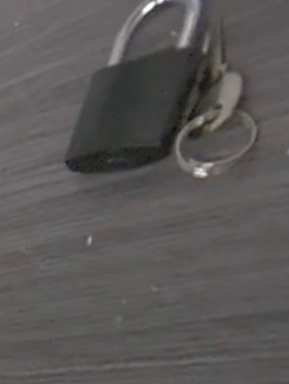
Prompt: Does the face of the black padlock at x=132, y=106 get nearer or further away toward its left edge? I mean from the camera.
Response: further away

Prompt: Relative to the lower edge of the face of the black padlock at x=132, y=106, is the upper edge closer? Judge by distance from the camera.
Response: no

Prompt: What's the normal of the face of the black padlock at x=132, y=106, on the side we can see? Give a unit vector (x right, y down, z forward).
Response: [-0.34, -0.52, -0.79]

